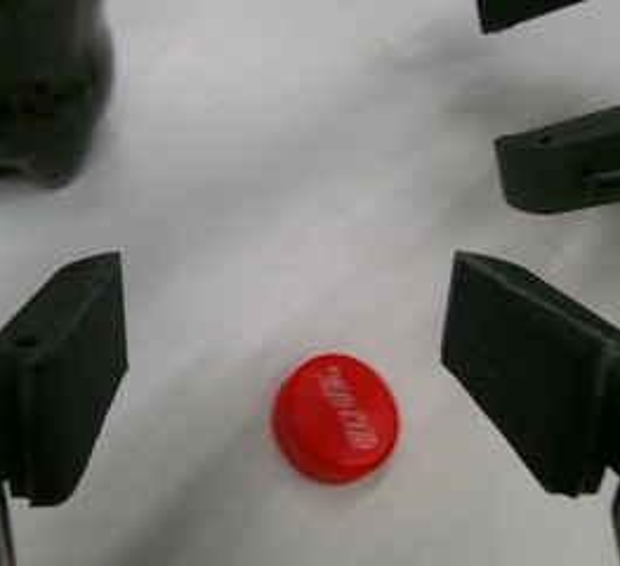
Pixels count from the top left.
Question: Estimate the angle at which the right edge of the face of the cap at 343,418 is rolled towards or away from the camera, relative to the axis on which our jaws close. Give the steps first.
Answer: Normal (right, down, forward): (0.32, -0.41, -0.86)
Line between the fingertips: (0.99, 0.00, 0.11)
Result: 13° away

